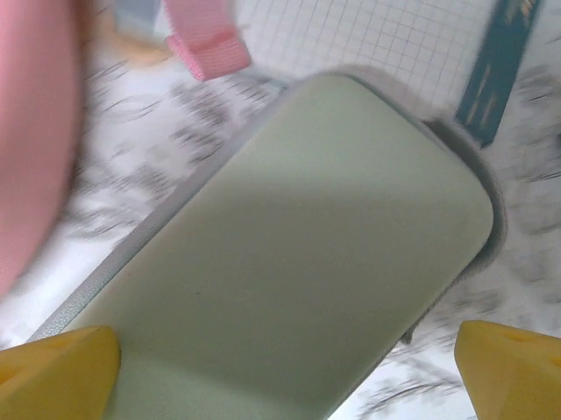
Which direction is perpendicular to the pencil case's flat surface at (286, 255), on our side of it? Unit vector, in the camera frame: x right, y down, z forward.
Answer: [0.08, -0.09, -0.99]
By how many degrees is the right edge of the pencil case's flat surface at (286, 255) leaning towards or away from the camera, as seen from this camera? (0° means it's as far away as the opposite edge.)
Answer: Away from the camera by 6°
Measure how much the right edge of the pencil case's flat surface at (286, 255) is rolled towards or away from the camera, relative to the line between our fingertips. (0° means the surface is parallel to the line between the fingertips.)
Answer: Away from the camera by 5°
